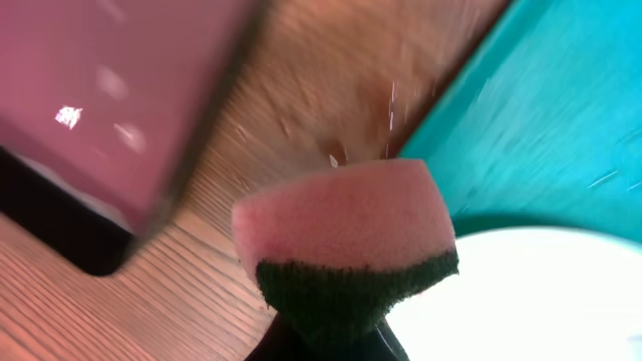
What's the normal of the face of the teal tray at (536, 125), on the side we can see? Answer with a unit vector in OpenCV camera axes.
(-0.22, 0.23, -0.95)

